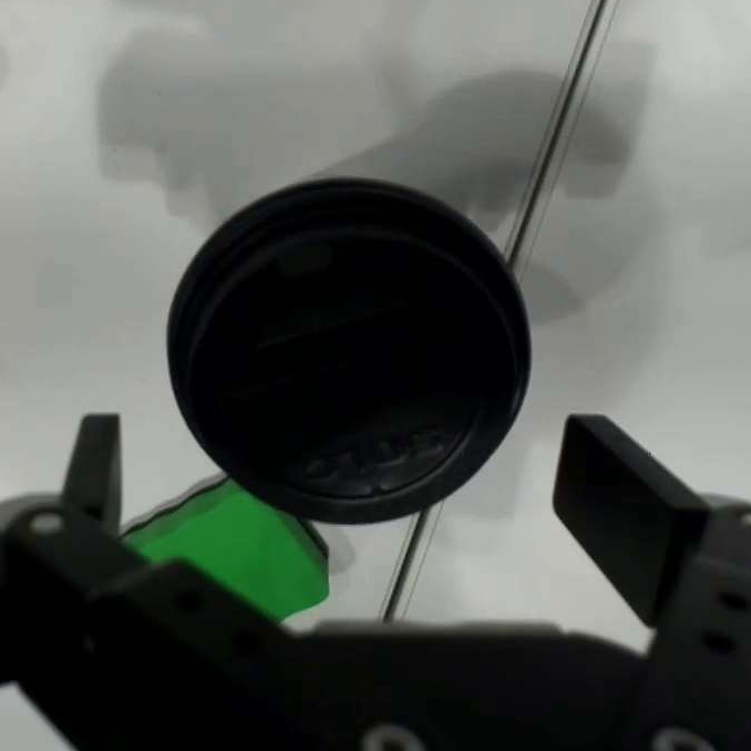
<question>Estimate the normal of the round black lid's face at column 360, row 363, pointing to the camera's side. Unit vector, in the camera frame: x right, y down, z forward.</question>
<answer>(0.10, 0.34, -0.93)</answer>
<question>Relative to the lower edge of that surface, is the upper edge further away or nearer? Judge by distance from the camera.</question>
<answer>Nearer</answer>
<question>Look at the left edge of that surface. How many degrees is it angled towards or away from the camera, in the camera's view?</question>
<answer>5° towards</answer>
